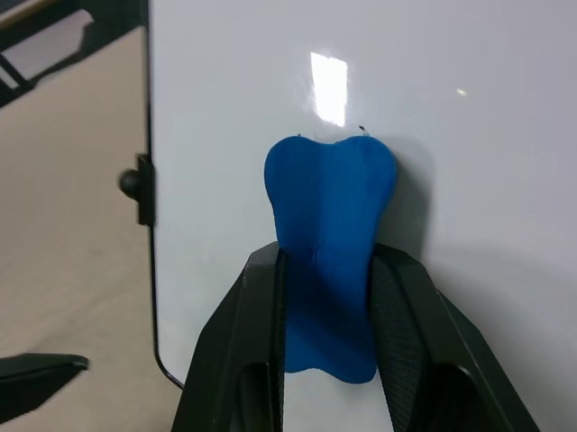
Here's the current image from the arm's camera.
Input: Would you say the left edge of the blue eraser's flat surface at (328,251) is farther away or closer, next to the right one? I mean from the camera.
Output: Farther away.
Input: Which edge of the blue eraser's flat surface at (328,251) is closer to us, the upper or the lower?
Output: Upper.
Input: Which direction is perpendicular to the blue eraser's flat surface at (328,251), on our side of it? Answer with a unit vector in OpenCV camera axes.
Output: (-0.35, 0.11, -0.93)
